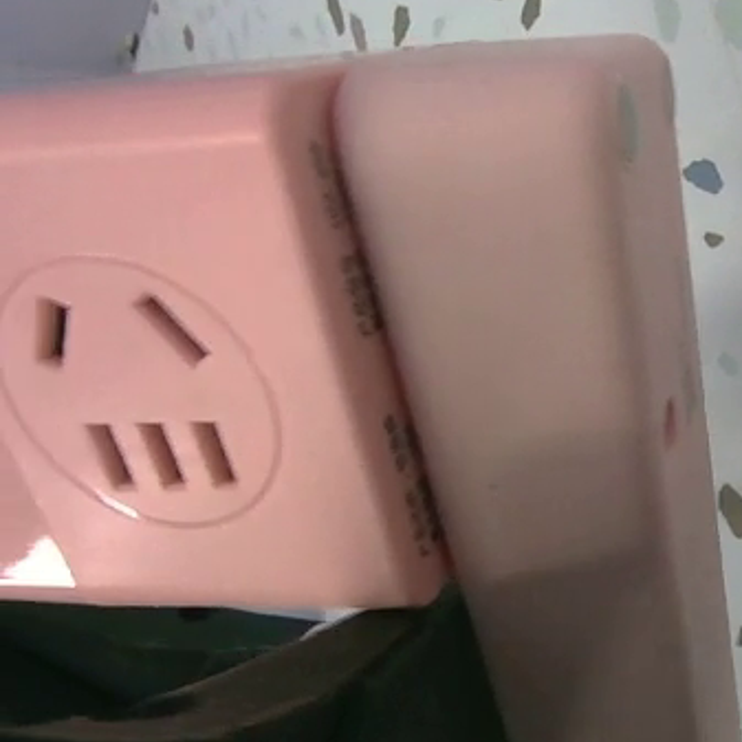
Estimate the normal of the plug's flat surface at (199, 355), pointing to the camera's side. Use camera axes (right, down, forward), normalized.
[-0.46, 0.38, -0.80]

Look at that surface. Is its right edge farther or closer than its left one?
closer

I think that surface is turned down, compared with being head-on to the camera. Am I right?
yep

